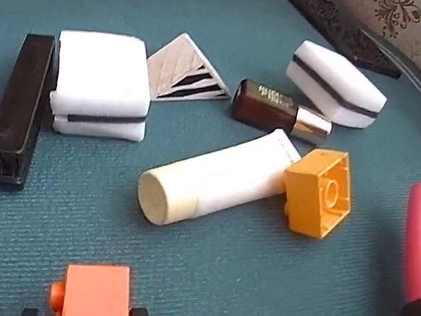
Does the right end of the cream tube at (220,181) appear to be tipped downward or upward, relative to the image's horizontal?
up
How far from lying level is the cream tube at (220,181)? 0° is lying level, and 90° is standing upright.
3 degrees
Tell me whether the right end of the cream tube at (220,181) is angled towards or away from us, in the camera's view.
away
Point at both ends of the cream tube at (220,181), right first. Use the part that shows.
(299,154) and (140,207)
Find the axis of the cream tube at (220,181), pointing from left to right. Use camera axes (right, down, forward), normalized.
x=0.72, y=-0.20, z=0.66
